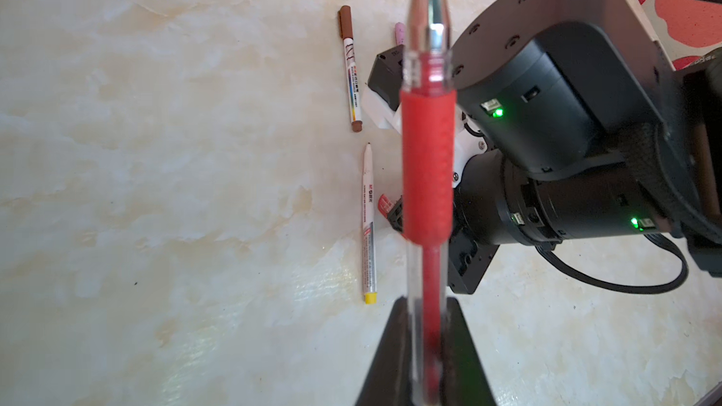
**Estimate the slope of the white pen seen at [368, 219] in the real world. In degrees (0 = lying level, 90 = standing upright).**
1 degree.

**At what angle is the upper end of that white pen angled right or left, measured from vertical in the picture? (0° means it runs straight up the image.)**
1 degree left.

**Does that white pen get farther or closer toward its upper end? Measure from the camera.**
Farther.

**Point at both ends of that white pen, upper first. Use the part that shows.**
[367, 143] and [369, 304]

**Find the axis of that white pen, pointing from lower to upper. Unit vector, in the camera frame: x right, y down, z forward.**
x=-0.02, y=-0.97, z=0.25

